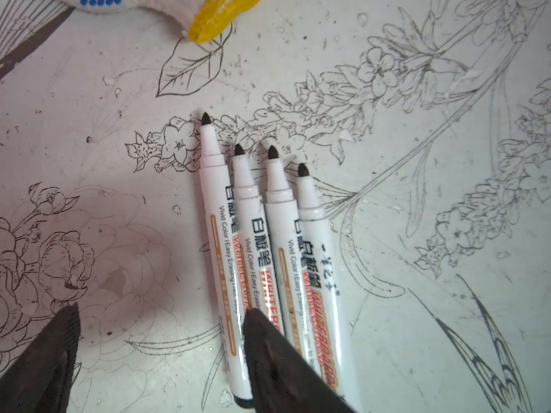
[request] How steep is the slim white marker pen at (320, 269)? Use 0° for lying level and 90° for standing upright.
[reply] 1 deg
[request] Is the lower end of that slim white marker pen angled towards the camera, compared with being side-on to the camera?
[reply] No
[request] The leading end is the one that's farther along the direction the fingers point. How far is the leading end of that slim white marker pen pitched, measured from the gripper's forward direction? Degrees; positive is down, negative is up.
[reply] -60
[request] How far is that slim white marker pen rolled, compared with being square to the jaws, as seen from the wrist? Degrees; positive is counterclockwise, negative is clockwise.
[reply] 8
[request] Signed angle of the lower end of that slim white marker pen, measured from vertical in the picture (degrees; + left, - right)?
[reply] -8
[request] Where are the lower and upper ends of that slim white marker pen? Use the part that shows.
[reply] (340, 407) and (304, 162)
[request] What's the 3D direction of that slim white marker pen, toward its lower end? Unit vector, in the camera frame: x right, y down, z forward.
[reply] x=0.11, y=0.99, z=0.10
